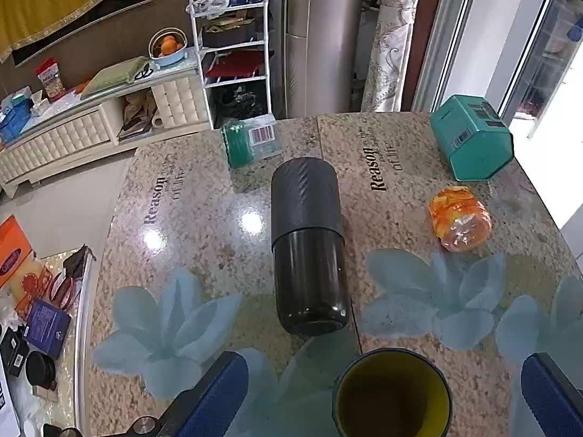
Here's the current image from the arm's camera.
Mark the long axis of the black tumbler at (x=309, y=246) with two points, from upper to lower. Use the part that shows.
(x=306, y=156) and (x=316, y=337)
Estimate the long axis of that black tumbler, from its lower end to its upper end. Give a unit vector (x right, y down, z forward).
[-0.02, -0.87, 0.49]
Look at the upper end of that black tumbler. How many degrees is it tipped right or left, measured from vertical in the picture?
3 deg left.
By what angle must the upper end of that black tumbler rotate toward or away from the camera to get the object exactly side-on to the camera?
Turn it 26 deg toward the camera.
